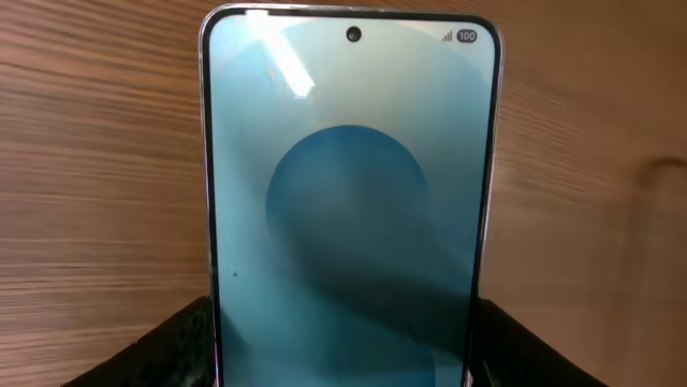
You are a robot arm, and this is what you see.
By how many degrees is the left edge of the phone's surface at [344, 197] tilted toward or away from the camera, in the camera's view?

0 deg

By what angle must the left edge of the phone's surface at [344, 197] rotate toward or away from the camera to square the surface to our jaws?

0 deg

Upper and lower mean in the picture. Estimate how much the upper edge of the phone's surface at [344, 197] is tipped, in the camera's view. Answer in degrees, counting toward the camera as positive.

10

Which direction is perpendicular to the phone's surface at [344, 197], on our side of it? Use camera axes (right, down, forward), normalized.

(0.00, 0.16, -0.99)

